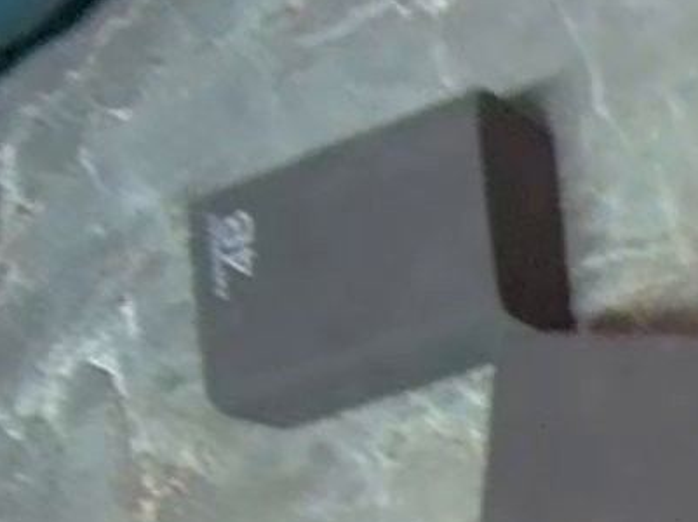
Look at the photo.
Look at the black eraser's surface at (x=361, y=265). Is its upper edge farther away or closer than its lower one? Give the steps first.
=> Normal (right, down, forward): x=-0.78, y=-0.25, z=-0.57
Result: farther away
